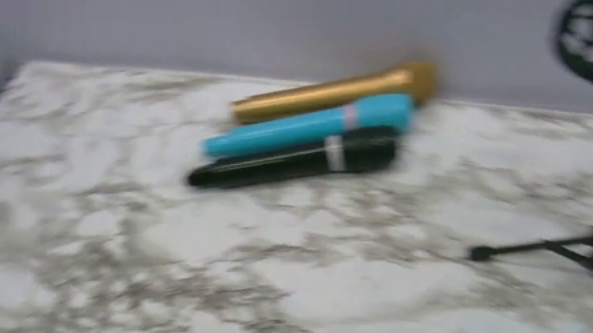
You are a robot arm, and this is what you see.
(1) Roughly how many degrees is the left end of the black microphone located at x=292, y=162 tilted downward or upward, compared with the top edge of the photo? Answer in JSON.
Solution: {"direction": "down", "degrees": 10}
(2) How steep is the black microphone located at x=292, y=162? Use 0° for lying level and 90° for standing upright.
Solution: 3°
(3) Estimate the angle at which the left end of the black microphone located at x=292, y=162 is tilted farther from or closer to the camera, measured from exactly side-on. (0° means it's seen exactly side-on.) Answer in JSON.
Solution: {"direction": "farther", "degrees": 8}
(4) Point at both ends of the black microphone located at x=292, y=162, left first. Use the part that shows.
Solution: x=187, y=181 and x=398, y=144
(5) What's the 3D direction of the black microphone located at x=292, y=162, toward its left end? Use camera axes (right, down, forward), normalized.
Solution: (-0.98, 0.17, 0.13)
